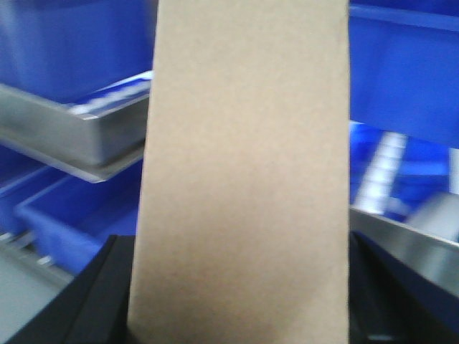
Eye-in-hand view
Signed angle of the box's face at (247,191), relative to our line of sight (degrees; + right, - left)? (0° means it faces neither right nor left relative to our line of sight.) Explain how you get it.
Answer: Normal (right, down, forward): x=0.03, y=-0.05, z=-1.00
Result: 5
